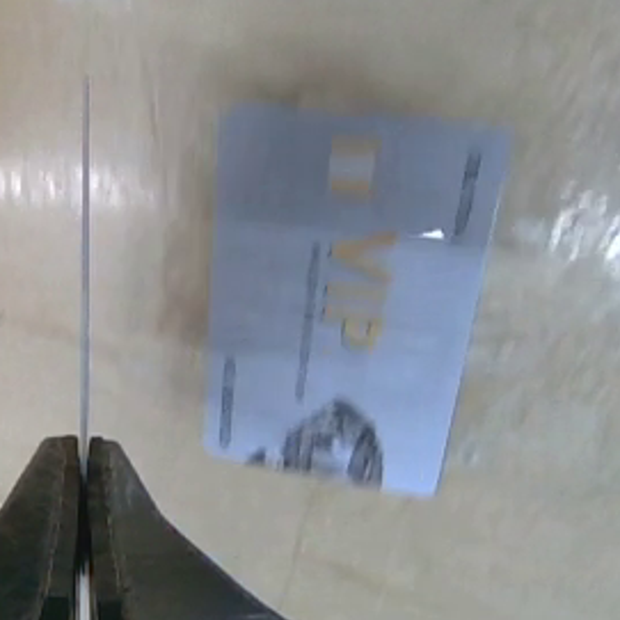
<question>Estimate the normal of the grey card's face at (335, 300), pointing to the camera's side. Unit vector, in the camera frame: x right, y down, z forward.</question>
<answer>[-0.15, 0.46, -0.88]</answer>
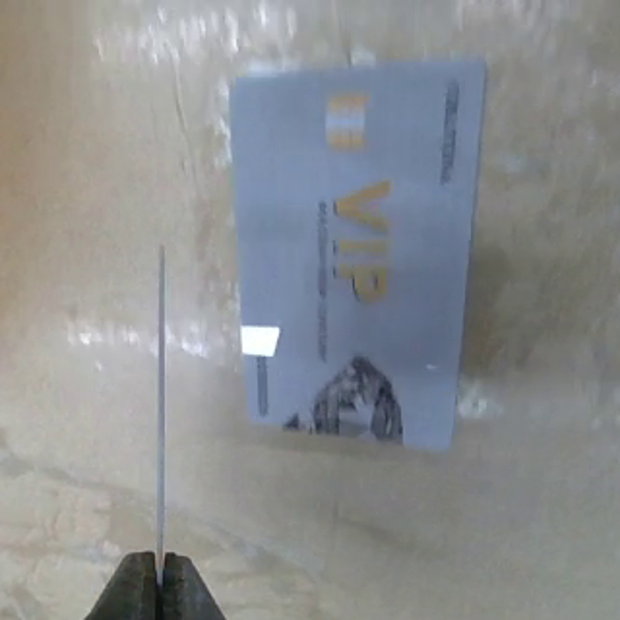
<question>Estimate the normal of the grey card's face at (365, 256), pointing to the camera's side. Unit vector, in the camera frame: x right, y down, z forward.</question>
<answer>[-0.31, 0.30, -0.90]</answer>
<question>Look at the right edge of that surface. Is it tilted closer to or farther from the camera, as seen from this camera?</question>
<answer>Closer</answer>
